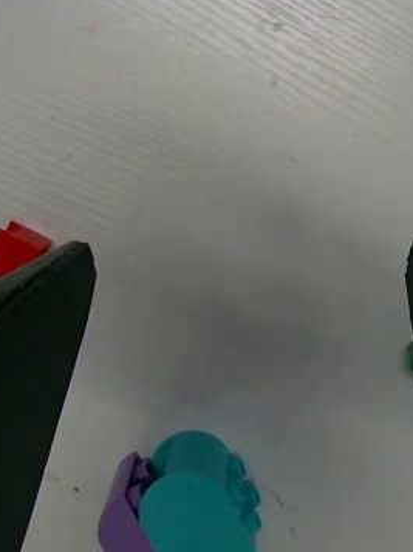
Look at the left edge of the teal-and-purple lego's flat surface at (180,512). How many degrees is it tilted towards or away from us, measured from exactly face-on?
7 degrees away

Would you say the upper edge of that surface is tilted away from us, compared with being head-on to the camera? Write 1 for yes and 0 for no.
0

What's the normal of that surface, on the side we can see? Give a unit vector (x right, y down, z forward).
[-0.07, 0.29, -0.96]

